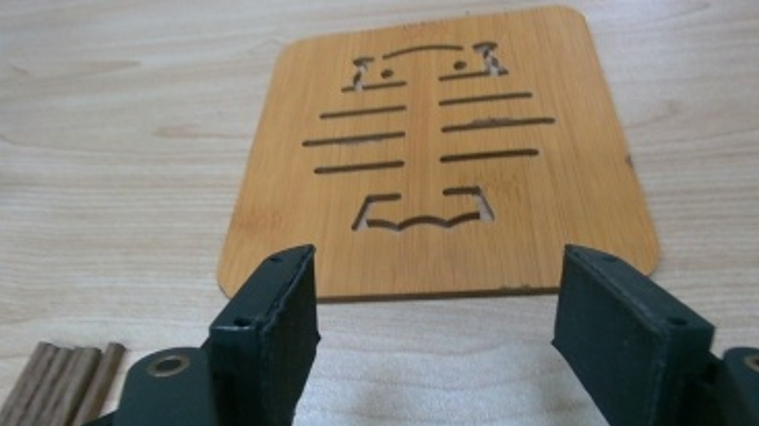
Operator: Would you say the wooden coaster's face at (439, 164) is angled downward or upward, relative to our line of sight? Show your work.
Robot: Normal (right, down, forward): [-0.19, -0.58, -0.79]
Result: Up
